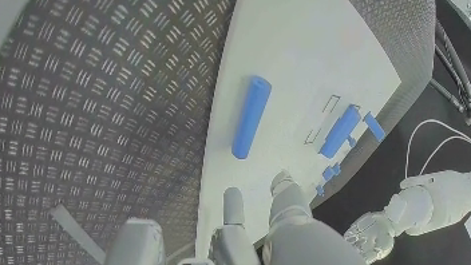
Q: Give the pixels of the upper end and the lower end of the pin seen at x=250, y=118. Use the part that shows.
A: x=263, y=78 and x=238, y=158
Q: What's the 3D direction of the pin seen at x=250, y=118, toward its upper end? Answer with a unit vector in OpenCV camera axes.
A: x=0.24, y=-0.75, z=-0.61
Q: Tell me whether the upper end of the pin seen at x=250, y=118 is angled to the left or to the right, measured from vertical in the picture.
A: Right.
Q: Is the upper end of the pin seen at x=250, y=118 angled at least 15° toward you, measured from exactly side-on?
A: Yes.
